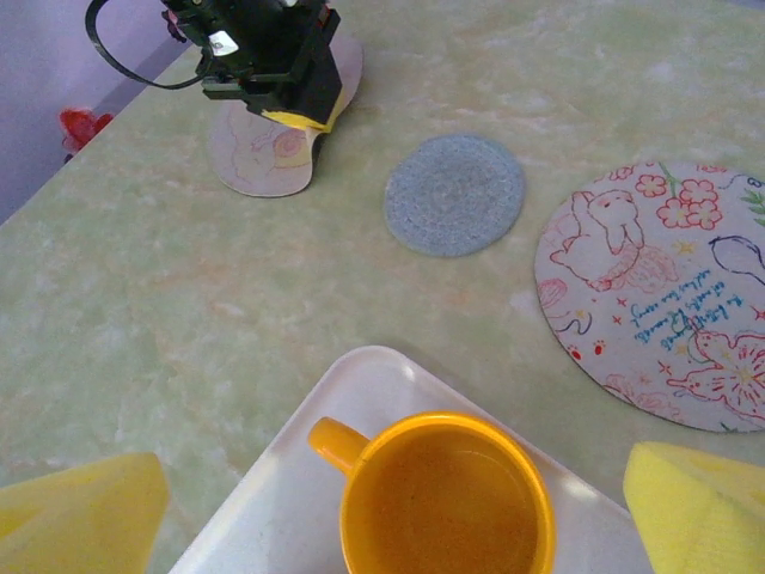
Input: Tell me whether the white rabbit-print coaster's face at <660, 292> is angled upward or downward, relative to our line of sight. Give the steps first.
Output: Normal (right, down, forward): x=-0.25, y=-0.42, z=-0.87
Result: Up
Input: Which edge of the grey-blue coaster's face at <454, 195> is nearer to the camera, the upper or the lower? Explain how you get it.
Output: Normal (right, down, forward): x=-0.26, y=-0.43, z=-0.87
Result: Lower
